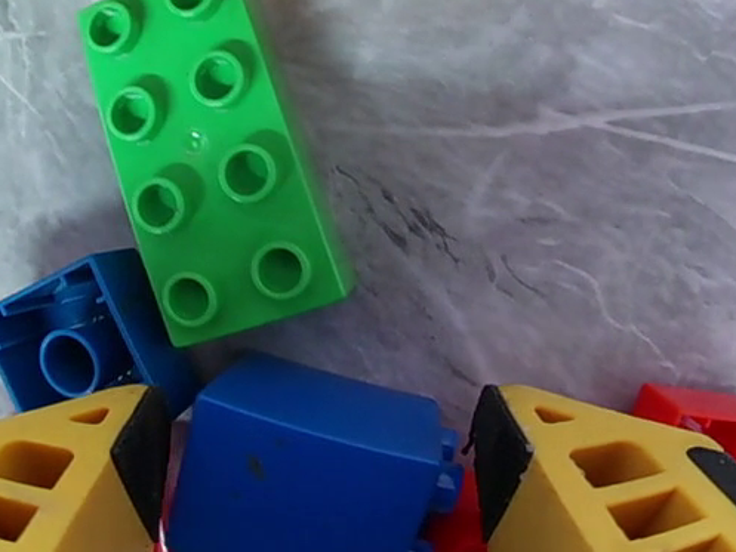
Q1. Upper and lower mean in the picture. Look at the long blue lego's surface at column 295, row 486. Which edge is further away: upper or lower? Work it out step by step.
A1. Normal (right, down, forward): (-0.10, 0.10, -0.99)
Result: Lower

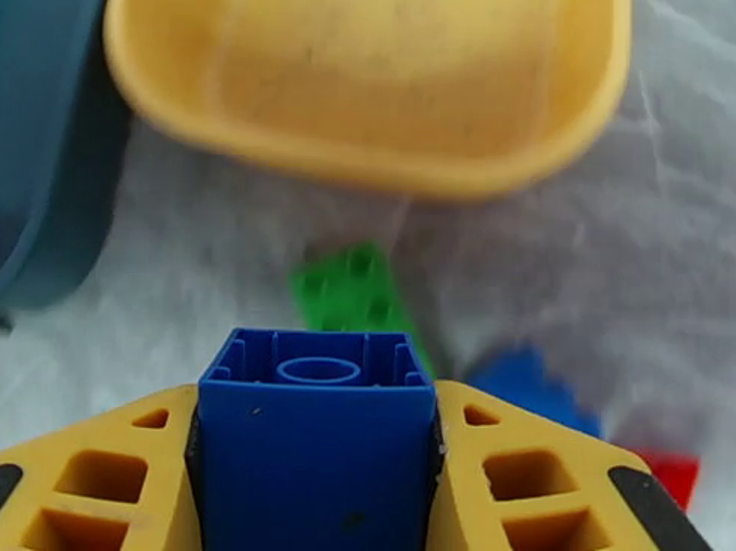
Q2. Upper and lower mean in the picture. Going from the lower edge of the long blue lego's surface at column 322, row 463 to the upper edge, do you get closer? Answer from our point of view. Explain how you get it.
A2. Normal (right, down, forward): (0.11, 0.13, -0.99)
Result: Yes

